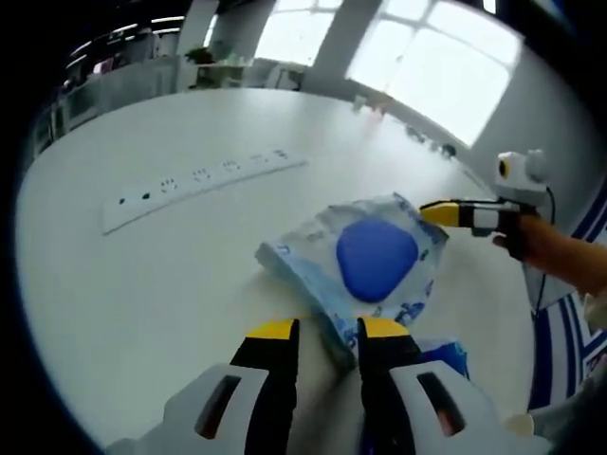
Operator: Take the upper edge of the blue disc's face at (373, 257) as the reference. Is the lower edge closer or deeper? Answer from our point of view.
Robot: Closer.
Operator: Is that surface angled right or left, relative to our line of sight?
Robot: Right.
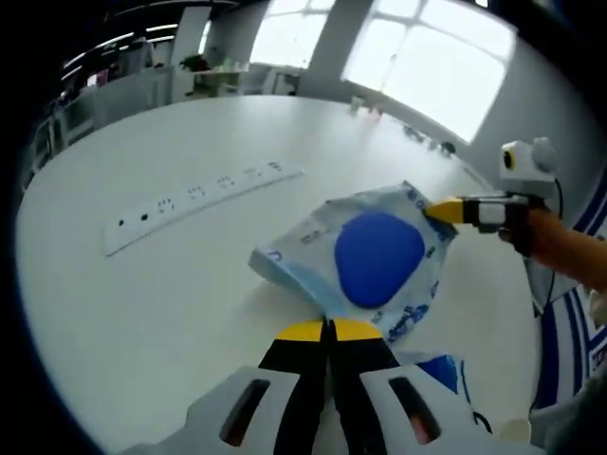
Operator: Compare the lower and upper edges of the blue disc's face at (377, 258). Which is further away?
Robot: The upper edge.
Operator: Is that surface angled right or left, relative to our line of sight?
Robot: Right.
